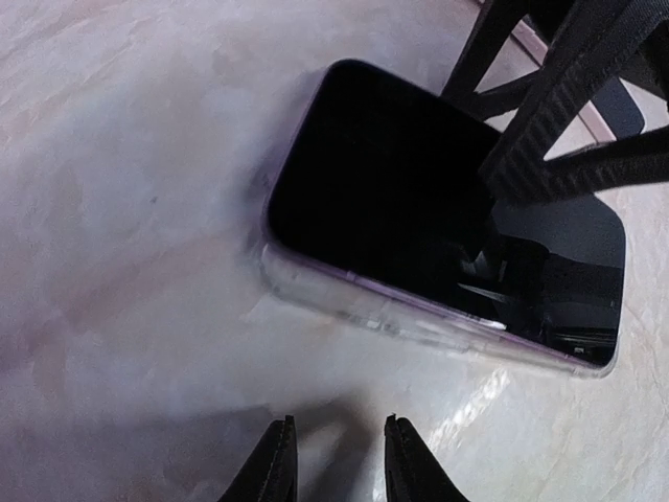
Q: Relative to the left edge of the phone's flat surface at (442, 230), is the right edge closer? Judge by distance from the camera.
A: No.
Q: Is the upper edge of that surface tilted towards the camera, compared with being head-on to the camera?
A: No.
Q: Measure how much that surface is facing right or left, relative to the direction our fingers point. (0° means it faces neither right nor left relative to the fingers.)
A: Right by 19 degrees.
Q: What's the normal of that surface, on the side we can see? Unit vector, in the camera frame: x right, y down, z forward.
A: (0.26, -0.20, -0.95)
